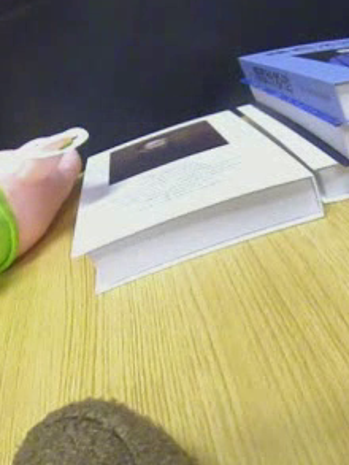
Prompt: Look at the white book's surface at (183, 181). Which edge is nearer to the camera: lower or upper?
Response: Lower.

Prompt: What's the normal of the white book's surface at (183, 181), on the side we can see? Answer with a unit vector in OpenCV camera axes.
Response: [-0.37, -0.82, -0.43]

